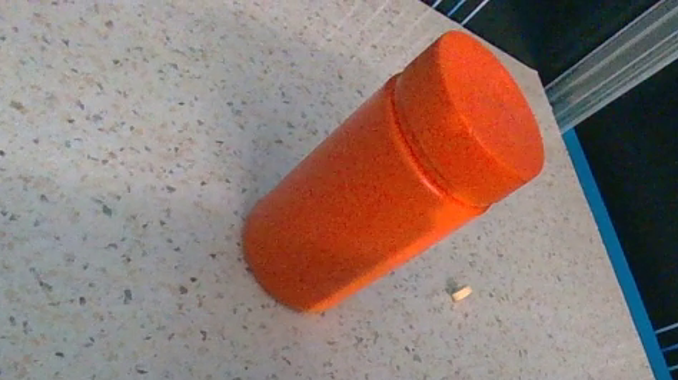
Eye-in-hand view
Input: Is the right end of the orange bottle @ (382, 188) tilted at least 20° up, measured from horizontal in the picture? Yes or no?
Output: yes
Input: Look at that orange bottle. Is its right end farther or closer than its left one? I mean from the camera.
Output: closer
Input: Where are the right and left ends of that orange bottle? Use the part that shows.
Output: (515, 83) and (261, 284)
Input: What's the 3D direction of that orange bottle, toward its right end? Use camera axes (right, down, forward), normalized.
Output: [0.62, -0.52, -0.58]
